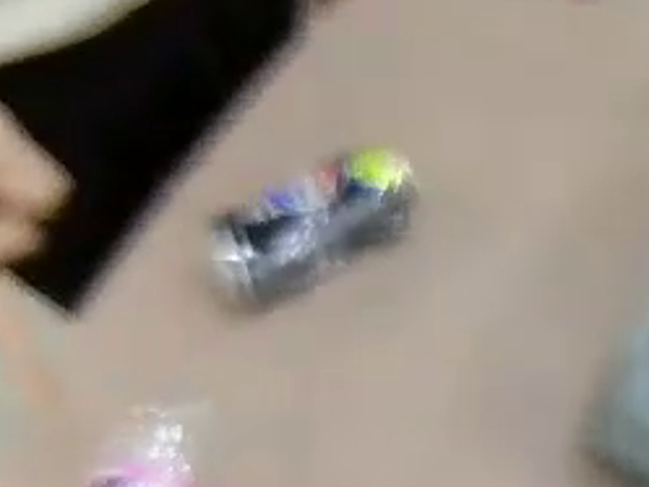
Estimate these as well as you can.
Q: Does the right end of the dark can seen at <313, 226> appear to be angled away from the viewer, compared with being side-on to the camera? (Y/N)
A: Y
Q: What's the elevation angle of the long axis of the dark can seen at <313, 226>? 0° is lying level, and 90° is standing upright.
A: 1 degree.
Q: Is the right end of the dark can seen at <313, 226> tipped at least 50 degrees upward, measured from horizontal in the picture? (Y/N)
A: N
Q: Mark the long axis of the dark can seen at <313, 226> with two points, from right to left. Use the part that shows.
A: <413, 176> and <215, 279>
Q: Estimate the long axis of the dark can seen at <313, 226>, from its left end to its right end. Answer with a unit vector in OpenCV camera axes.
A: [0.87, -0.45, 0.20]
